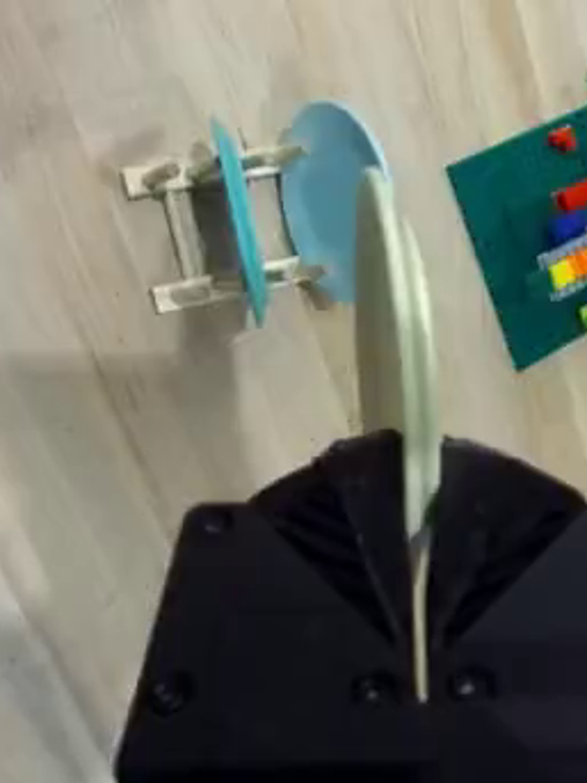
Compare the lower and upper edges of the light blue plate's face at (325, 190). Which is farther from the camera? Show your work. Normal (right, down, forward): x=-0.84, y=0.27, z=-0.48
Result: lower
